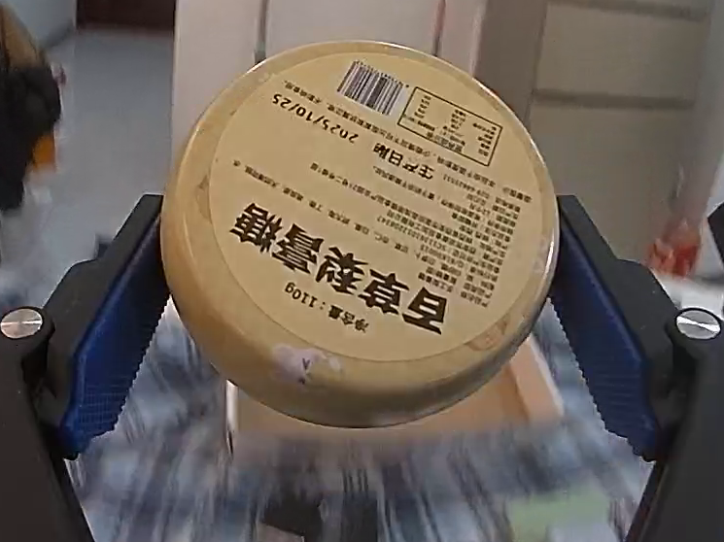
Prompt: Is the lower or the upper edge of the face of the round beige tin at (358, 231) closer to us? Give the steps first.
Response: Normal (right, down, forward): x=0.19, y=-0.27, z=-0.94
Result: the lower edge

